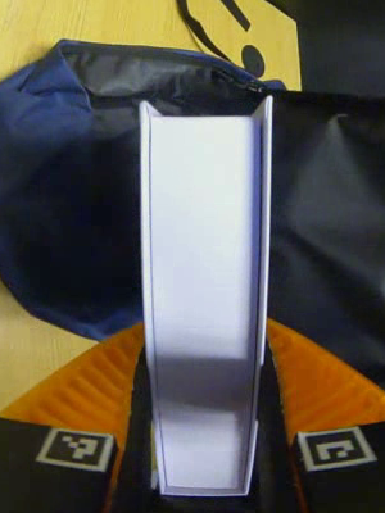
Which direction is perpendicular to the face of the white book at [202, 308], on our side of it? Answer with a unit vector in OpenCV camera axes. (-0.05, 0.25, -0.97)
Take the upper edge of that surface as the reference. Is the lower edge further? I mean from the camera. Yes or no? Yes
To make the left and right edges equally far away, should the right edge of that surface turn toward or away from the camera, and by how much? Turn it away from the camera by 2°
